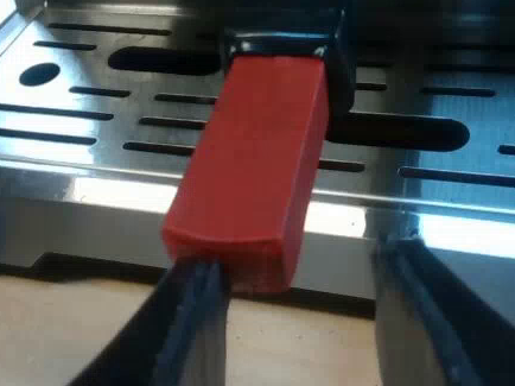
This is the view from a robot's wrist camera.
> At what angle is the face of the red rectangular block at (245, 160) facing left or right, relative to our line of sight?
left by 10°
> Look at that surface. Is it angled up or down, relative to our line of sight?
up
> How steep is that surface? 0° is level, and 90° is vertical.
4°
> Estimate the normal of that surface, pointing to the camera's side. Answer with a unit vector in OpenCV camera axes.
(-0.11, -0.66, -0.74)
